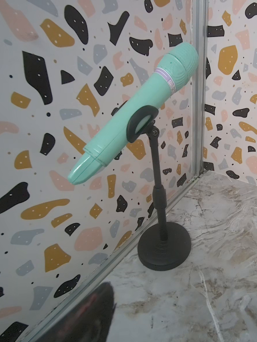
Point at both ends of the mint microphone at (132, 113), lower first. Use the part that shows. (69, 182) and (193, 47)
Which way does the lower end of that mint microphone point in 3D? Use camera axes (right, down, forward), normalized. [-0.64, 0.77, -0.01]
